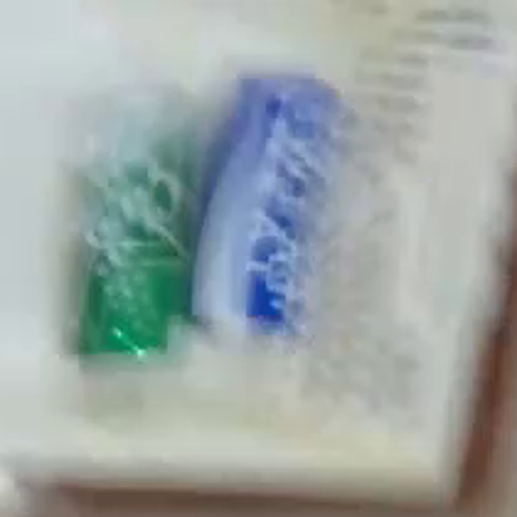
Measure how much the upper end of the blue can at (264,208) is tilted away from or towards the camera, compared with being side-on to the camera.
away by 12 degrees
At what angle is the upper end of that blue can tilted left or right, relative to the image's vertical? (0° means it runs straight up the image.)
right by 9 degrees
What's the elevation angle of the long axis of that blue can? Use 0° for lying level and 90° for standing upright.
3 degrees
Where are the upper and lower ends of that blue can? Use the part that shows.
(288,72) and (244,345)
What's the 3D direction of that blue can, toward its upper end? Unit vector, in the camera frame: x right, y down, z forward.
[0.13, -0.98, 0.15]
